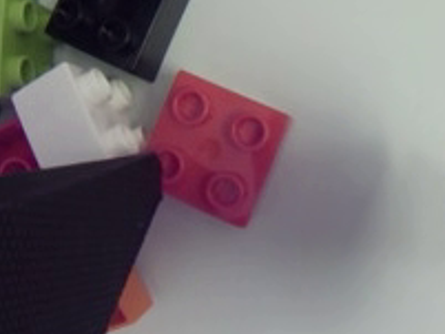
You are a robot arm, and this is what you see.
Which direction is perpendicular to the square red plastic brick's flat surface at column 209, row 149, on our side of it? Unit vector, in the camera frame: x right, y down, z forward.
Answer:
(-0.14, 0.06, -0.99)
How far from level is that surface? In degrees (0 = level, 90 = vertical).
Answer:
2 deg.
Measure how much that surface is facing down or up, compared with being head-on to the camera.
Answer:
1 deg down.
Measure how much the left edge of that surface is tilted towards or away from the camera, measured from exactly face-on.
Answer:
10 deg away from the camera.
